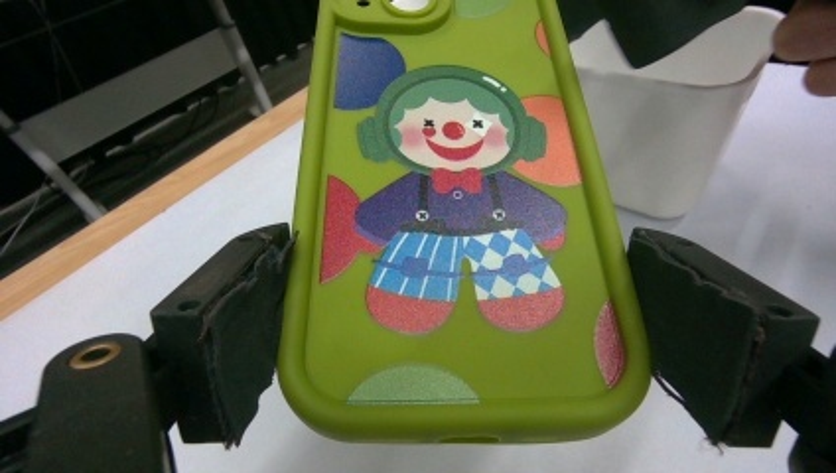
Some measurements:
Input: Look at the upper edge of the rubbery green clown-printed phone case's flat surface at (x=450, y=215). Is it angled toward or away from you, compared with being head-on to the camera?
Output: Away.
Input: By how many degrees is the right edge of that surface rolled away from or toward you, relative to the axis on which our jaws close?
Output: 1° away.
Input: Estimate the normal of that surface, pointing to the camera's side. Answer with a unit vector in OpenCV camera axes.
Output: x=0.02, y=-0.43, z=-0.90
